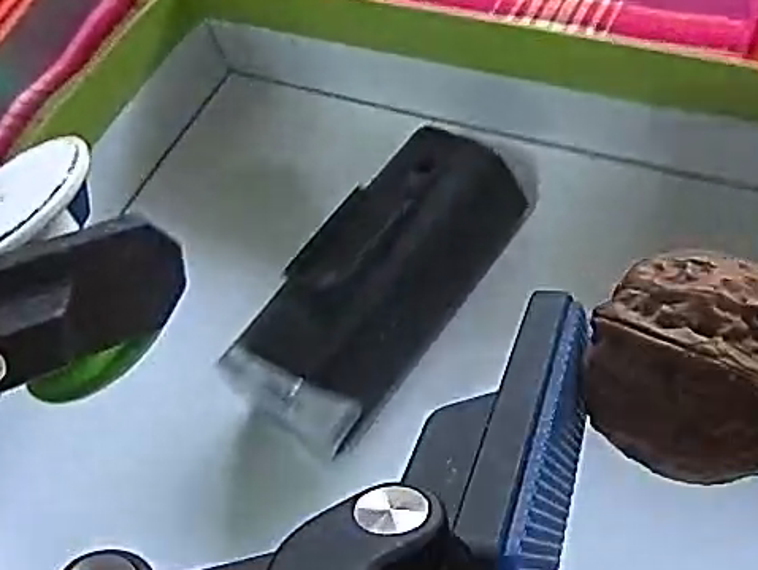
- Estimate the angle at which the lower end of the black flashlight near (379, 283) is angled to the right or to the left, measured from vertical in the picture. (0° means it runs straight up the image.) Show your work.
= Ends: lower (276, 425); upper (486, 141)
Result: 36° to the left.
